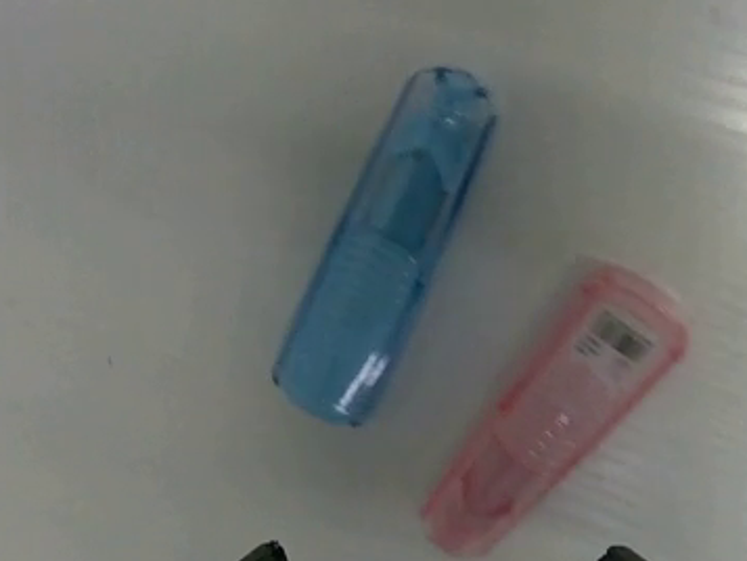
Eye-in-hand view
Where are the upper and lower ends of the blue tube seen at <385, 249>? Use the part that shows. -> <462, 71> and <314, 415>
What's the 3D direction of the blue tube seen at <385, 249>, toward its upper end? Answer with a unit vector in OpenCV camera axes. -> (0.38, -0.87, -0.30)
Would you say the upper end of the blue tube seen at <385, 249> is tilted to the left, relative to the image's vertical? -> No.
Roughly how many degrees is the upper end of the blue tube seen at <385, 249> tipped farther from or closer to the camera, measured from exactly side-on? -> 16° closer.
